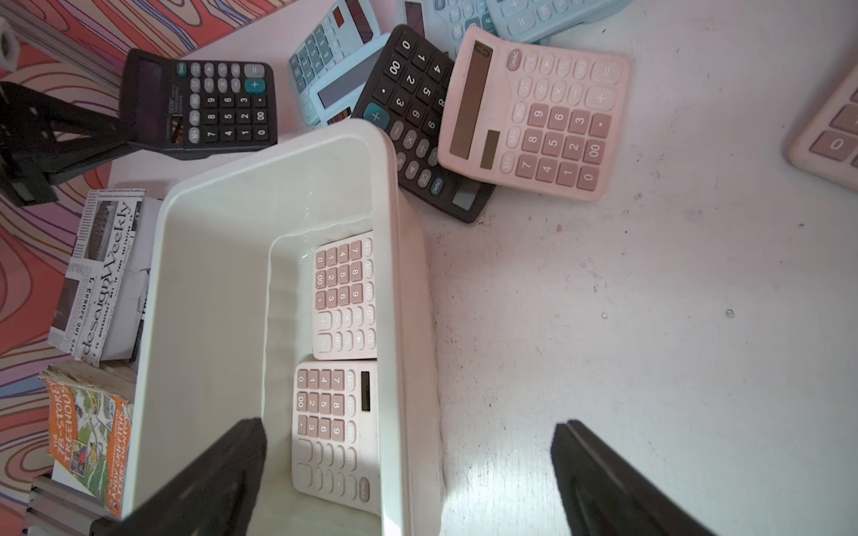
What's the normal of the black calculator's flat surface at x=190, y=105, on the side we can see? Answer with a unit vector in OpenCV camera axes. (0.31, -0.08, -0.95)
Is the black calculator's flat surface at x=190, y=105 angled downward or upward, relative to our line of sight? up
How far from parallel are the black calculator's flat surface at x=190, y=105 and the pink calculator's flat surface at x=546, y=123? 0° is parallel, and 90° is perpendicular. 23°
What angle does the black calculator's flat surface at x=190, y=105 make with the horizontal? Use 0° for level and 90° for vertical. 38°
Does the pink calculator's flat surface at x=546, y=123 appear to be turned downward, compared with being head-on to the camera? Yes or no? no
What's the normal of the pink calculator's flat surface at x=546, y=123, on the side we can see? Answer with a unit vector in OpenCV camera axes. (-0.09, -0.07, -0.99)
